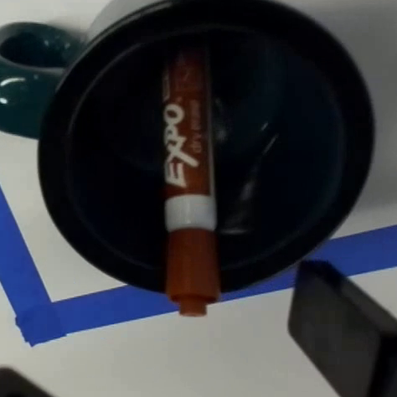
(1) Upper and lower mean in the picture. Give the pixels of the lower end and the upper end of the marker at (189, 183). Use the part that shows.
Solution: (192, 316) and (187, 48)
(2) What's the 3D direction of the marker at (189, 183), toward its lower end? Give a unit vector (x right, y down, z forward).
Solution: x=0.03, y=0.93, z=-0.36
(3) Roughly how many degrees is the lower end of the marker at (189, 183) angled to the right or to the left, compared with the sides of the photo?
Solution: Right by 1°.
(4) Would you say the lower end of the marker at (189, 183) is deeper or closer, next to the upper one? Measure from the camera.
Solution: Closer.
